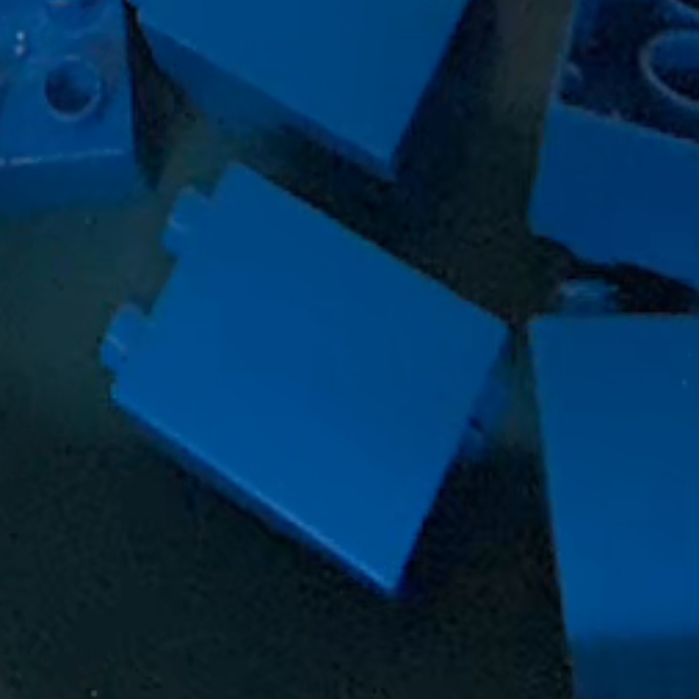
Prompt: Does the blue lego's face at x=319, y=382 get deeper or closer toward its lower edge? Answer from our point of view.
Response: Closer.

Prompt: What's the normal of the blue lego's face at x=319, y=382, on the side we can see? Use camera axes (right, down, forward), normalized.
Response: [-0.06, -0.20, -0.98]

